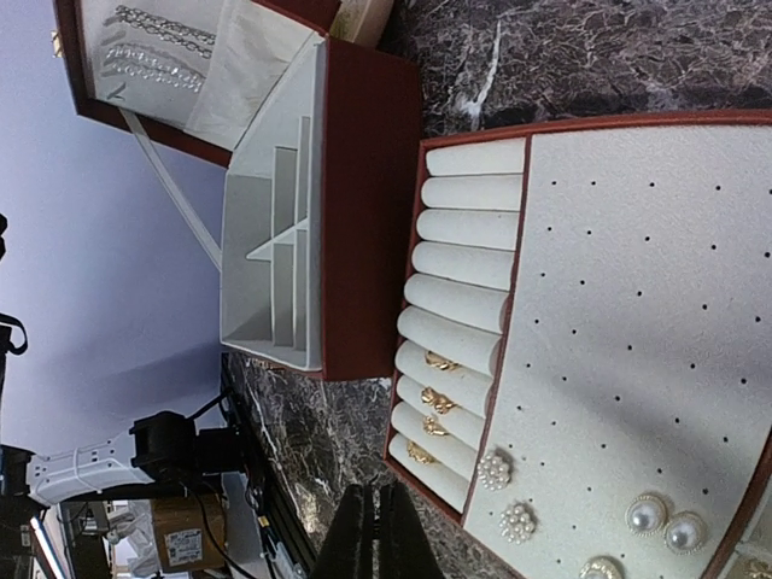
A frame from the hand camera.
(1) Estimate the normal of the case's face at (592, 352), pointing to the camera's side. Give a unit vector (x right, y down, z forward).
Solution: x=-0.84, y=-0.04, z=-0.53
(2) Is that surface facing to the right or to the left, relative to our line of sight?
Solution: left
